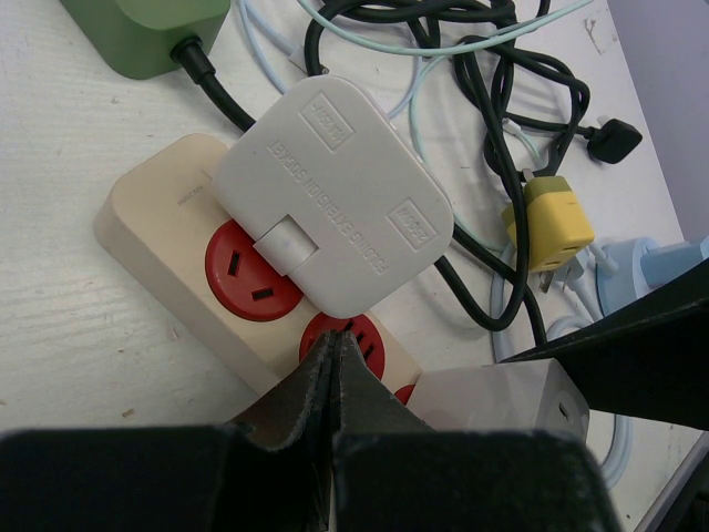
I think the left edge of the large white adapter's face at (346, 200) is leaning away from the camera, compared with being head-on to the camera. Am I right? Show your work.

Normal (right, down, forward): (-0.12, 0.37, -0.92)
Result: yep

